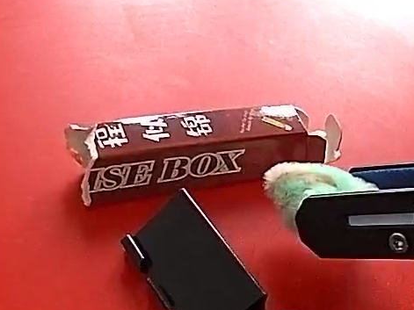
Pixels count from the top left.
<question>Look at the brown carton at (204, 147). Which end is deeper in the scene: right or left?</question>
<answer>right</answer>
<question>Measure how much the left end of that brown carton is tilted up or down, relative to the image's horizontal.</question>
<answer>down by 8°</answer>
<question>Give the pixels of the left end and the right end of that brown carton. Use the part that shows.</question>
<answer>(69, 169) and (341, 130)</answer>
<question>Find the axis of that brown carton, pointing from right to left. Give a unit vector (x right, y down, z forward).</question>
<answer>x=-0.94, y=0.14, z=-0.31</answer>
